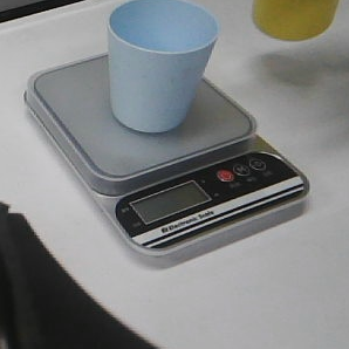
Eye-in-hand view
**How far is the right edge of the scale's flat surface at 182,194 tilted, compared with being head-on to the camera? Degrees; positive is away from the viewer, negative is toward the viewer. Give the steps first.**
Normal (right, down, forward): (0.22, -0.62, -0.75)
Result: 17

